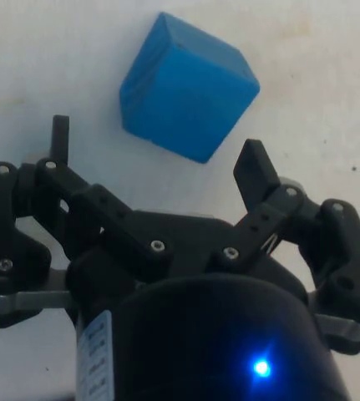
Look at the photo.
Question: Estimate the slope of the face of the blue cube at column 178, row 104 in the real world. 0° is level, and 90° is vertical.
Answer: 9 deg.

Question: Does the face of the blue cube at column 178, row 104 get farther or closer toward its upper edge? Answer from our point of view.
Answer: Closer.

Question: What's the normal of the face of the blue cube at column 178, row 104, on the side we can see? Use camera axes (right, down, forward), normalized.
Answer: [0.10, 0.70, -0.71]

